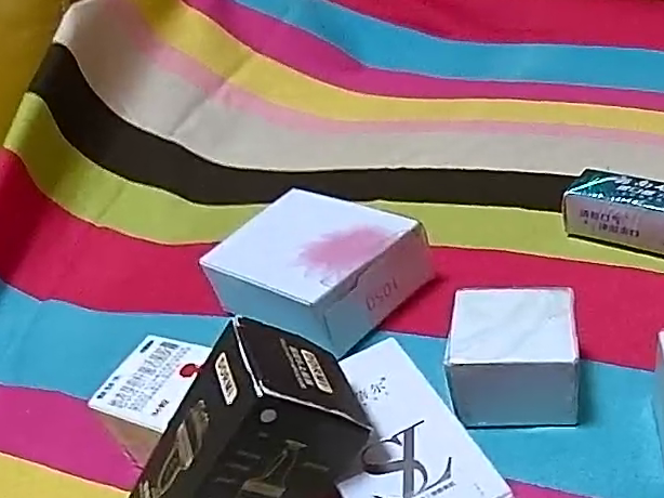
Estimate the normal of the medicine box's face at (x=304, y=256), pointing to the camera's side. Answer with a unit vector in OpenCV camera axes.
(-0.30, -0.80, -0.52)
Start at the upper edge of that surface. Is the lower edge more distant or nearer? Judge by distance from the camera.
nearer
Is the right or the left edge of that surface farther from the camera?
left
